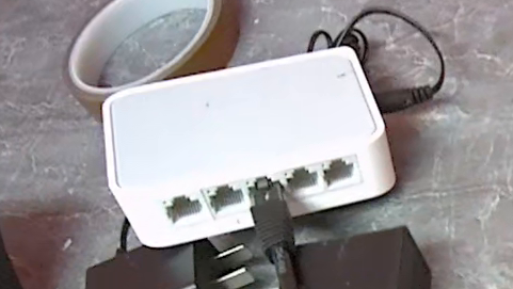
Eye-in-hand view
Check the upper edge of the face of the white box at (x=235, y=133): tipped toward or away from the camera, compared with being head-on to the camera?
Away
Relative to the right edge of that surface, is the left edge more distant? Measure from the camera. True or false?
True
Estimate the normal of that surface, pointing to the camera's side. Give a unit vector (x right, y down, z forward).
x=-0.28, y=-0.83, z=-0.48
